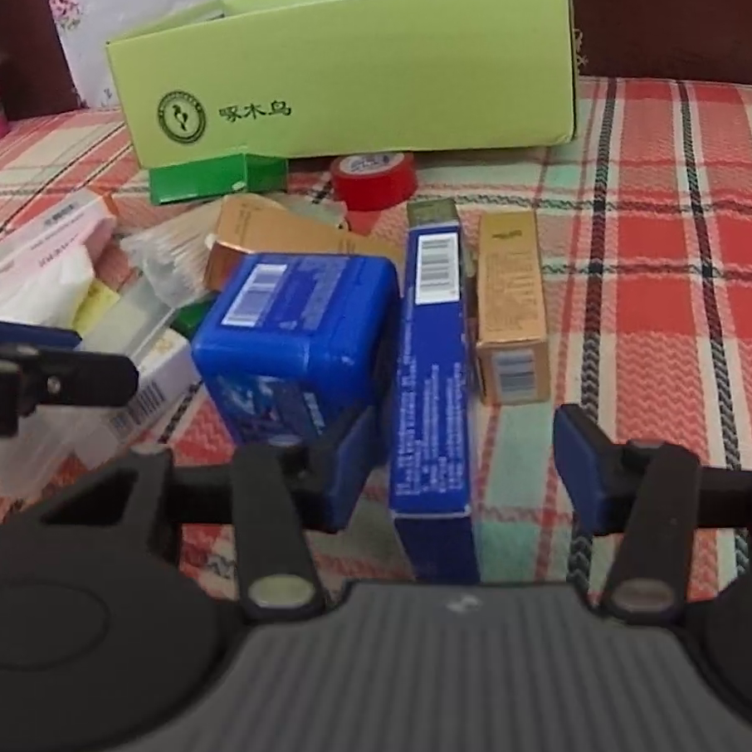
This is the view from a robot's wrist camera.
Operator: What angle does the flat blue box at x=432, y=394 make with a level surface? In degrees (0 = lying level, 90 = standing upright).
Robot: 0°
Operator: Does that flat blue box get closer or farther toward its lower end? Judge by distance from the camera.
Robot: closer
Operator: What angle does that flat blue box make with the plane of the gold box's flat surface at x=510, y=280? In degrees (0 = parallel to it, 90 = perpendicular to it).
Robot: 3°
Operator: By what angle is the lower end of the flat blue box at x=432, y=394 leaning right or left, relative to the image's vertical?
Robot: 1° left
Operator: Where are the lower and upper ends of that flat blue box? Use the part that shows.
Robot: x=429, y=583 and x=437, y=203
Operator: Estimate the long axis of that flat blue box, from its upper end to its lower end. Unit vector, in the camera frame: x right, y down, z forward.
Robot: [-0.08, 0.76, -0.65]
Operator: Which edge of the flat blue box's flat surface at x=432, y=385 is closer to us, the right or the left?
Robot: right
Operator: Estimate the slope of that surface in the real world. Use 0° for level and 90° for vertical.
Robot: 2°
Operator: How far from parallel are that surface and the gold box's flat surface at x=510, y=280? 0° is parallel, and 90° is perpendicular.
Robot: 2°
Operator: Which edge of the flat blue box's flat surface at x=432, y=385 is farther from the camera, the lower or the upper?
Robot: upper
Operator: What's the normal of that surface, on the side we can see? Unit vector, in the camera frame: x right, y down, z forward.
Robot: [-0.21, -0.66, -0.72]
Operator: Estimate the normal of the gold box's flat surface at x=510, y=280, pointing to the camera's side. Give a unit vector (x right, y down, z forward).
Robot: [-0.23, -0.68, -0.70]
